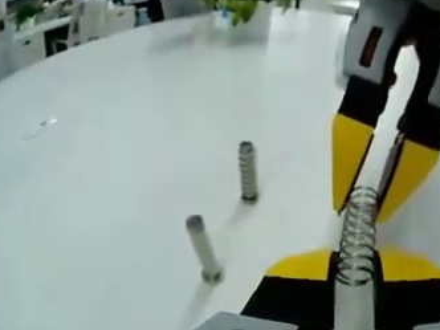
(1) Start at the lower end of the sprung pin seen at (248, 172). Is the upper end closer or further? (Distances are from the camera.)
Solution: Closer.
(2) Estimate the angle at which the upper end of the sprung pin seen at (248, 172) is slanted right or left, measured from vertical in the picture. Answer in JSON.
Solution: {"direction": "left", "degrees": 4}
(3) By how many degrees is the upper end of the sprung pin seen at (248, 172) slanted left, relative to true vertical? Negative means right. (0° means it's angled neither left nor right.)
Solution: -1
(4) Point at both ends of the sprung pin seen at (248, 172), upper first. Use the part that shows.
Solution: (246, 141) and (251, 203)
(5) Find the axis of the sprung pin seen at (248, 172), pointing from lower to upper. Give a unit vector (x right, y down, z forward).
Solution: (-0.10, -0.80, -0.60)
